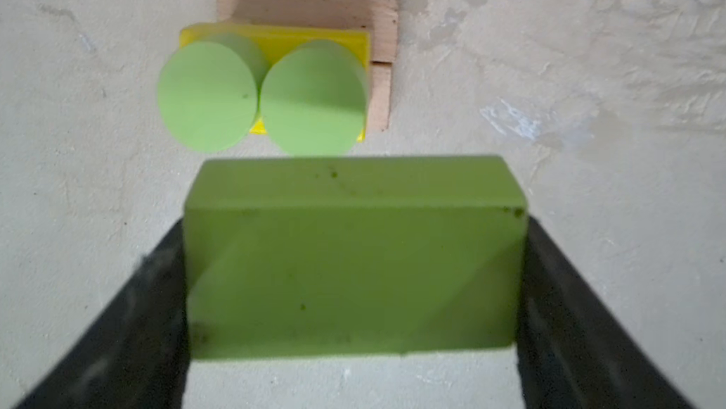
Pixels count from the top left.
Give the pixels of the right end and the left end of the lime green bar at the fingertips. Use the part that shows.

(535, 249) and (178, 274)

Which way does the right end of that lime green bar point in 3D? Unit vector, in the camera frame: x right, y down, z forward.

(1.00, -0.06, 0.03)

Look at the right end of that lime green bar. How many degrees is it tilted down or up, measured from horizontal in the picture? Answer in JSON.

{"direction": "up", "degrees": 4}

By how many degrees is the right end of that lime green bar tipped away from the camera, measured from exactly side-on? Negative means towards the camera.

1

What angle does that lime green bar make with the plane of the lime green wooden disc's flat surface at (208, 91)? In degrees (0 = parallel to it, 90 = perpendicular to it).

9 degrees

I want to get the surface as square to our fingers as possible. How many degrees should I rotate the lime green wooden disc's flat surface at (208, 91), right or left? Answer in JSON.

{"turn": "right", "degrees": 8}

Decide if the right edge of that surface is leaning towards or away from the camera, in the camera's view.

Towards

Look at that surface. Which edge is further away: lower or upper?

Lower

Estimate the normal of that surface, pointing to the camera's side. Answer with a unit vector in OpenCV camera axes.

(-0.10, 0.45, -0.89)

